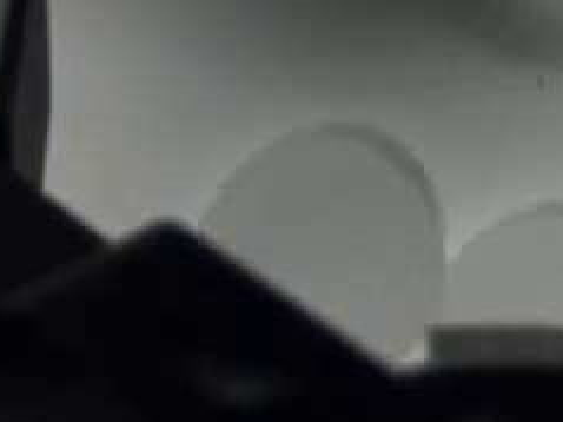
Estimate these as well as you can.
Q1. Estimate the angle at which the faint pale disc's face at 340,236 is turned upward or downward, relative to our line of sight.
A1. 22° downward

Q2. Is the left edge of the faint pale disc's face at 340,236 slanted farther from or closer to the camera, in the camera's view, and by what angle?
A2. 16° closer to the camera

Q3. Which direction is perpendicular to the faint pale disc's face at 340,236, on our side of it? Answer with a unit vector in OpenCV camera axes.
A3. (0.22, 0.35, -0.91)

